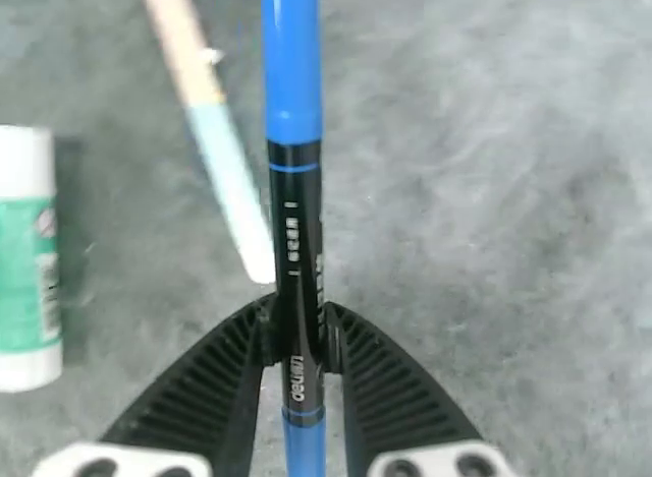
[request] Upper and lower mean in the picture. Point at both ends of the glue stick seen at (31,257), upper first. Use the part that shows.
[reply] (34,128) and (30,389)
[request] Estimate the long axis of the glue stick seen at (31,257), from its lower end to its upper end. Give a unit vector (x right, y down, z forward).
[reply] x=0.03, y=-1.00, z=-0.02
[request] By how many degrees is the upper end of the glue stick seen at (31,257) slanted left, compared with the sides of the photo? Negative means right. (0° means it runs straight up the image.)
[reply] -1
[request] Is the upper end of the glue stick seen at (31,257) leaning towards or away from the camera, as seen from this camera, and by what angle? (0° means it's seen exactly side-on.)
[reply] 4 degrees towards
